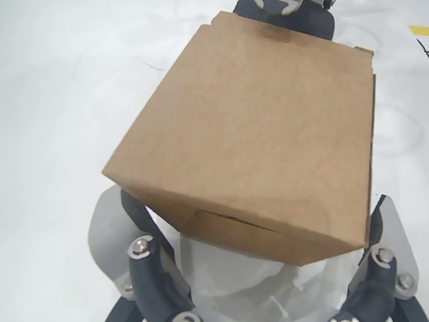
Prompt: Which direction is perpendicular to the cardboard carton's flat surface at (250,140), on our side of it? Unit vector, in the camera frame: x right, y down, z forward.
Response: [-0.14, -0.52, -0.84]

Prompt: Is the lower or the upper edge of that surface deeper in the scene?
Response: upper

